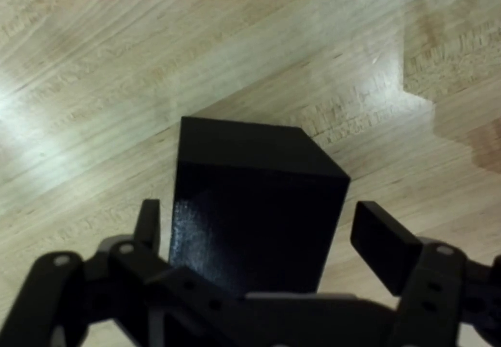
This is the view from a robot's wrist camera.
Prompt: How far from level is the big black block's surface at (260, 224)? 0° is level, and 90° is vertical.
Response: 2°

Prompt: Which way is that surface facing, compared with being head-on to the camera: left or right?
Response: right

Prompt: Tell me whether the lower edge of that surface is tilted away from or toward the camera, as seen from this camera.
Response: away

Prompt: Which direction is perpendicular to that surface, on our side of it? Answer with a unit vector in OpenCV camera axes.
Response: (0.13, 0.38, -0.92)

